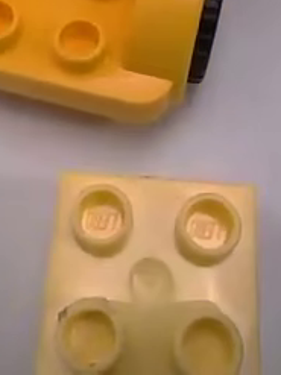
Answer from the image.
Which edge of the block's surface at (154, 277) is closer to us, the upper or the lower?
The lower edge
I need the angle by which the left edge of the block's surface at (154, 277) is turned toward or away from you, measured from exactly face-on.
Toward me by 5 degrees
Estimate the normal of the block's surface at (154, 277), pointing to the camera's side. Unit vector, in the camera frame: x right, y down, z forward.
[0.07, -0.30, -0.95]
